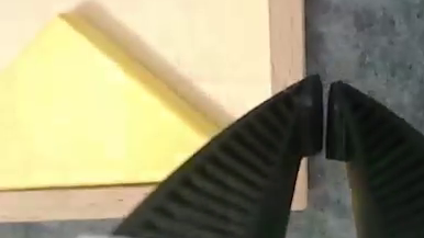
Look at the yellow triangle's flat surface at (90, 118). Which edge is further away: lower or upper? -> Lower.
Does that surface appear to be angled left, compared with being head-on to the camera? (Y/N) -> Y
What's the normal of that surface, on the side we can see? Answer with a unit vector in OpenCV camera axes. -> x=-0.20, y=0.33, z=-0.92
